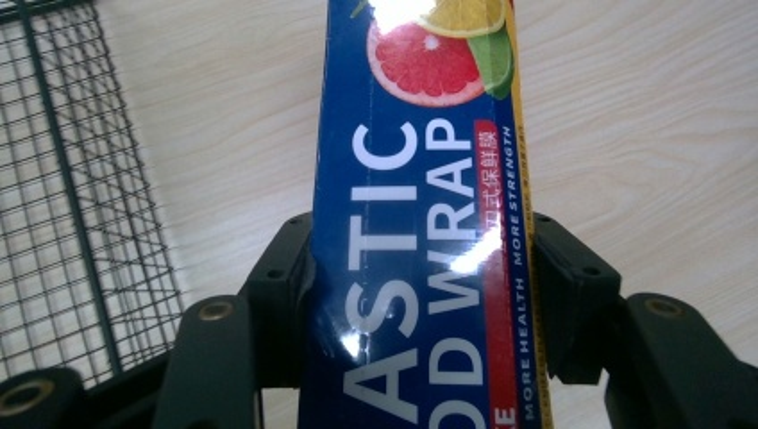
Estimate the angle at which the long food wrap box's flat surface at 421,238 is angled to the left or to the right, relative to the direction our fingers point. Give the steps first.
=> Normal (right, down, forward): [-0.07, -0.29, -0.95]
Fingers: [0.00, -0.32, 0.95]
Result: to the left by 5°
